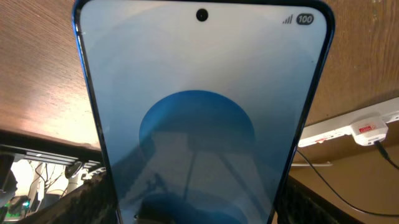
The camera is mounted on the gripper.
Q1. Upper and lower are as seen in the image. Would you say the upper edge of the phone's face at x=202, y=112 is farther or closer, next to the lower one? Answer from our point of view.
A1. closer

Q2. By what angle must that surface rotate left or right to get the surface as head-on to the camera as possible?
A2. turn it 1 deg right

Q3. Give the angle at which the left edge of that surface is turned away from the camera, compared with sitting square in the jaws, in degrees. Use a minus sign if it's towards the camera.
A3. 1

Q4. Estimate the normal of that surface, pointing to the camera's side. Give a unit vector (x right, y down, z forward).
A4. [-0.03, 0.42, -0.91]

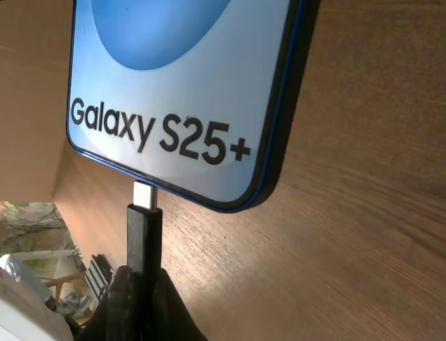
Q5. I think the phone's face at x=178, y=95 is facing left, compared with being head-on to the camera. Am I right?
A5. yes

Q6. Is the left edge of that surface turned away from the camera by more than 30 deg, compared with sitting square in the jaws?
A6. yes

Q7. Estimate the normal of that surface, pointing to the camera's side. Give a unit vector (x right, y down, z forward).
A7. [-0.52, 0.06, -0.85]

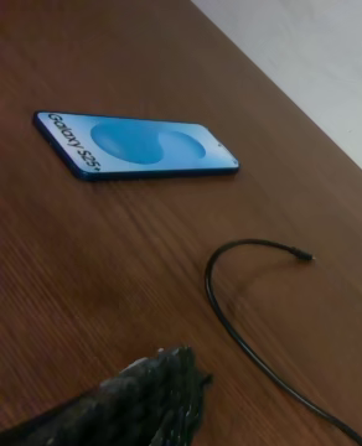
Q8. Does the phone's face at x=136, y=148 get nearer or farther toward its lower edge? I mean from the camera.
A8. nearer

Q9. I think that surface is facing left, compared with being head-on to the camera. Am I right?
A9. no

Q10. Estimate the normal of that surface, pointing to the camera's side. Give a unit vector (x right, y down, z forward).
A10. [0.34, -0.71, -0.62]

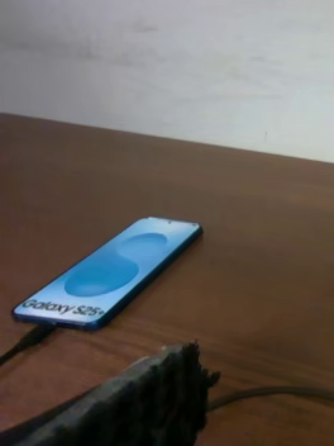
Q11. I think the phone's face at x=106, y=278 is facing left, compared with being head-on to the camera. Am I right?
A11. yes

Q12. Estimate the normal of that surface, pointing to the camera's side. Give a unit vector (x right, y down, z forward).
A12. [-0.19, -0.87, -0.46]

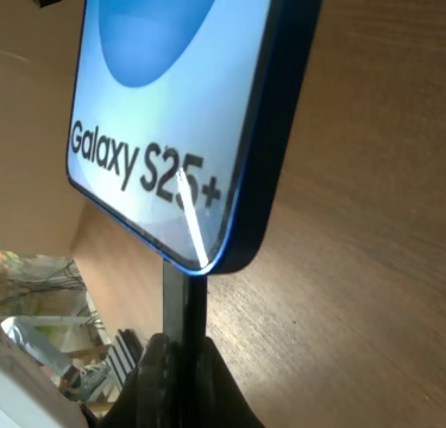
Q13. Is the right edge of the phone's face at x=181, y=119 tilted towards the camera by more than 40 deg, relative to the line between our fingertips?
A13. yes

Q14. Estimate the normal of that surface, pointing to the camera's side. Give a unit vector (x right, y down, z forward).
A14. [-0.75, -0.04, -0.66]

